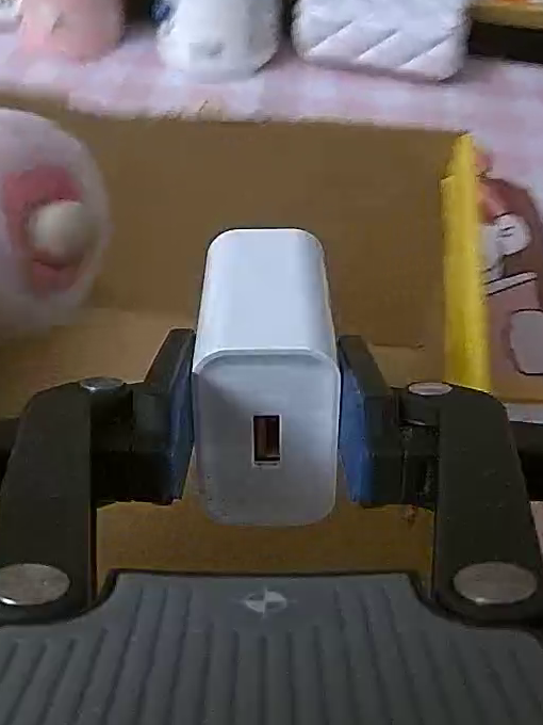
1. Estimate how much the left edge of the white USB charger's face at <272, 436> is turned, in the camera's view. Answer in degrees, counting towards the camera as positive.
-1
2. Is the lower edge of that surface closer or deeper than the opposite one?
Deeper.
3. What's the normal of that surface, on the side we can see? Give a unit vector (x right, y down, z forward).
x=-0.01, y=0.38, z=-0.92
